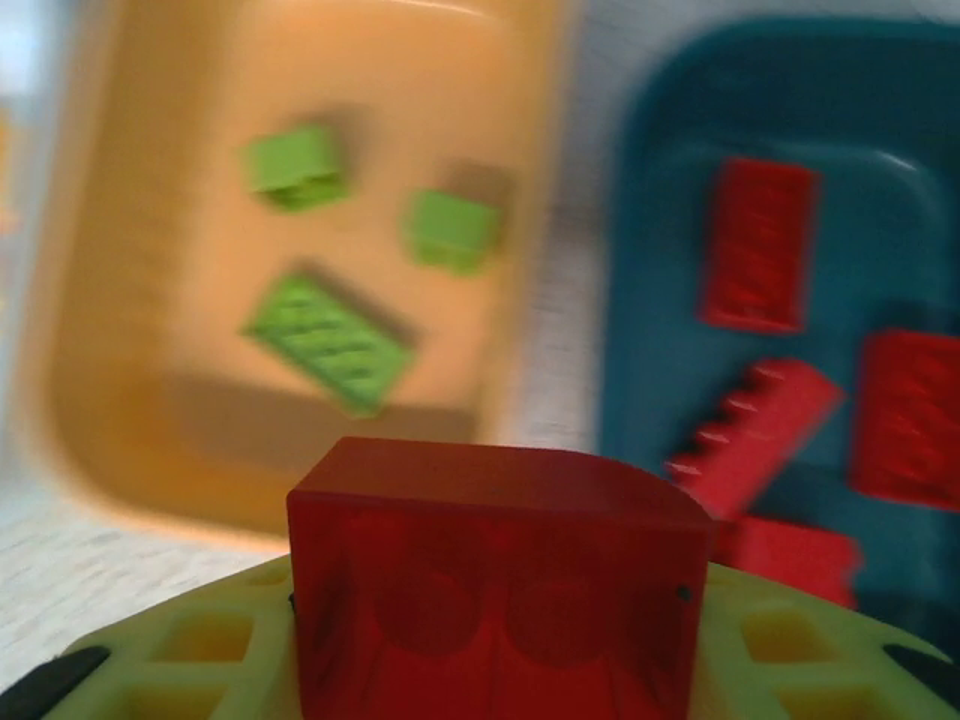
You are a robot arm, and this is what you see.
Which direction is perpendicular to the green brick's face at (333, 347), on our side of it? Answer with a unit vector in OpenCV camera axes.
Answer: [-0.06, -0.08, -0.99]
